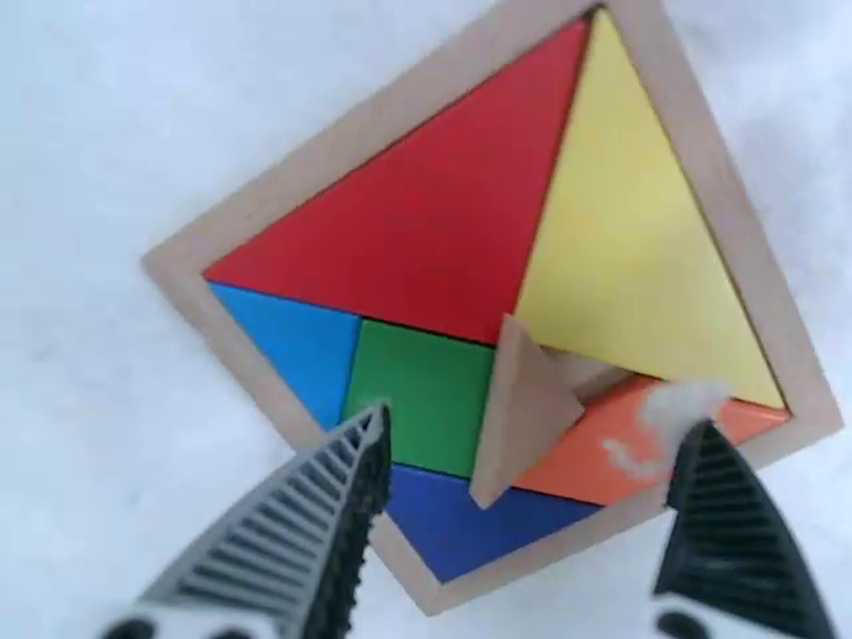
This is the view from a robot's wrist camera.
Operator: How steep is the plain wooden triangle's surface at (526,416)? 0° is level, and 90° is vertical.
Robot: 16°
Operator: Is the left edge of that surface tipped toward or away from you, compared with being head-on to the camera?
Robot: toward me
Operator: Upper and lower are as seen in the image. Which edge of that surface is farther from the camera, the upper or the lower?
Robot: the lower edge
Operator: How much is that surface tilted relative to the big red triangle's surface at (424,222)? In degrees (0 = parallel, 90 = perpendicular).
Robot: 16°
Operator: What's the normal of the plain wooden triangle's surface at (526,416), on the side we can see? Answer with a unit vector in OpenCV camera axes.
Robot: [0.26, 0.29, -0.92]
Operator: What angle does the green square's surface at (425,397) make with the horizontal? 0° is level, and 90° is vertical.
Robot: 1°
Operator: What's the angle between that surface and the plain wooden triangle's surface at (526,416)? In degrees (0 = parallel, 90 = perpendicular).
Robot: 17°
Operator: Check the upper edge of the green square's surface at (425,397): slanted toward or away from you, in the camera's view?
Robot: toward me
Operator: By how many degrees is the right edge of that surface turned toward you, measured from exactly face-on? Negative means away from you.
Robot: 2
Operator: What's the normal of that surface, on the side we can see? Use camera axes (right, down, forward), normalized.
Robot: [-0.03, 0.35, -0.94]
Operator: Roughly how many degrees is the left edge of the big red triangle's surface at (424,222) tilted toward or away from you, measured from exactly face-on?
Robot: 1° away from me
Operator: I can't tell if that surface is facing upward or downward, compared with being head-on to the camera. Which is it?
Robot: downward
